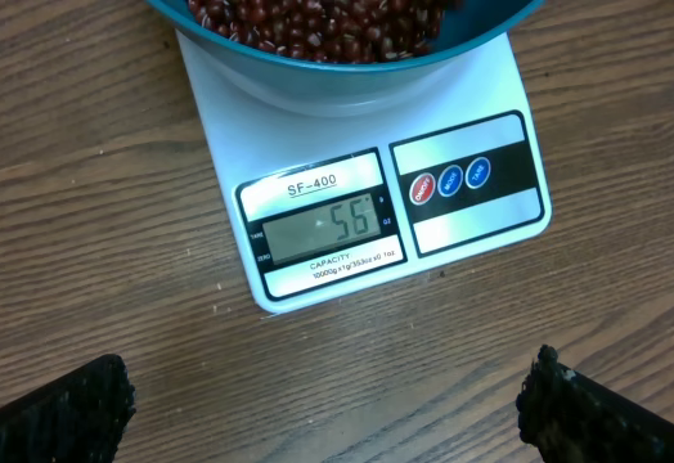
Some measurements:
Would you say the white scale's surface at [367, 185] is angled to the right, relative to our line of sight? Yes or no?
yes

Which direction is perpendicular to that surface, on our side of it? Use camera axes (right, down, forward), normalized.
[0.12, 0.05, -0.99]

